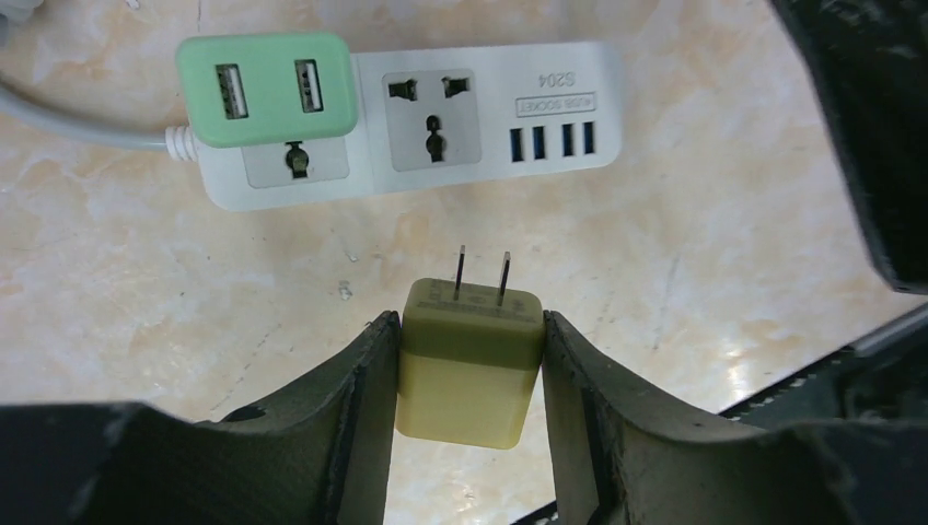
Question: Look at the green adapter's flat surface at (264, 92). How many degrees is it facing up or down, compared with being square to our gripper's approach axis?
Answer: 34 deg up

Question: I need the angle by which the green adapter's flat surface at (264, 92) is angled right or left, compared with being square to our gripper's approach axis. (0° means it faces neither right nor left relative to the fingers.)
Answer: 19 deg right

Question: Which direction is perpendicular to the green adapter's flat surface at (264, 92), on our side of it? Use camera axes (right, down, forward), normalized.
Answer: x=0.26, y=0.26, z=-0.93

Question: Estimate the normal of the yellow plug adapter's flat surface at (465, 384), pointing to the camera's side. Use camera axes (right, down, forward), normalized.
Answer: x=-0.04, y=0.37, z=-0.93

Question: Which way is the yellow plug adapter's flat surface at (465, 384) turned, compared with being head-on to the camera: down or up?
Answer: Down

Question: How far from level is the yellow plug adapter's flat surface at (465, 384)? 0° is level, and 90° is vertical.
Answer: 18 deg

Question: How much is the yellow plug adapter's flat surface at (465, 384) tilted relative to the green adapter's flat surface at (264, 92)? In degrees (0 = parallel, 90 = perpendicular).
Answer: 18 deg

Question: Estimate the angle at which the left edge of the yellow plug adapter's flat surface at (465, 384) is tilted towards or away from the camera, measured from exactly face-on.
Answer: 2 deg away from the camera

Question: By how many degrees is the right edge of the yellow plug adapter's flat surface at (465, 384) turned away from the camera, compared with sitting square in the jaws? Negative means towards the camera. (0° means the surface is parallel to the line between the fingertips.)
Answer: -1

